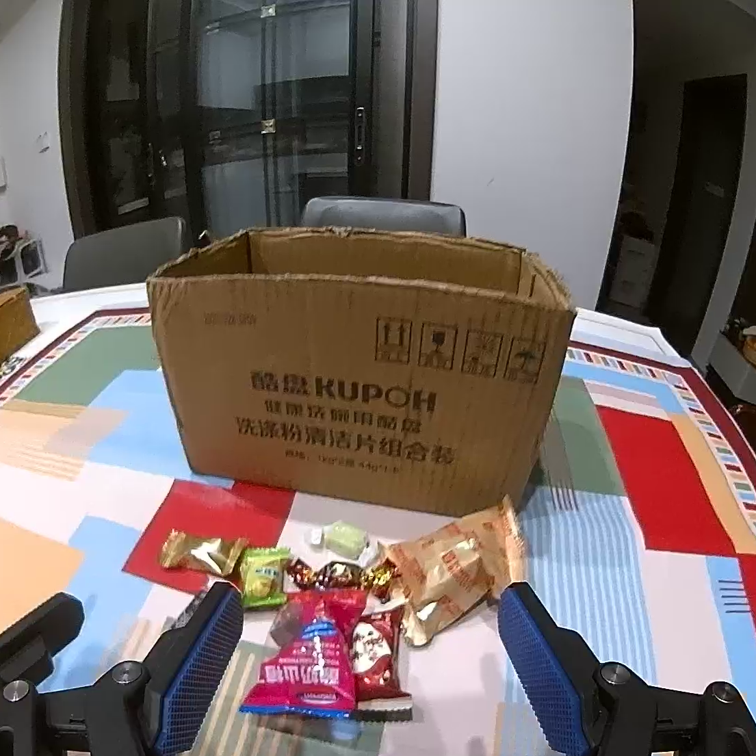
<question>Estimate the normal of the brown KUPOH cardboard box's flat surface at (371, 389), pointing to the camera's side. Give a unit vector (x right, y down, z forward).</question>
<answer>[-0.19, 0.50, -0.85]</answer>
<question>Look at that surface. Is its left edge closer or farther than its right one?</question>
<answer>Farther.</answer>
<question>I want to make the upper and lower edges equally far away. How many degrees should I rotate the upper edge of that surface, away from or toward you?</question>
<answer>Turn it 32 degrees away from me.</answer>
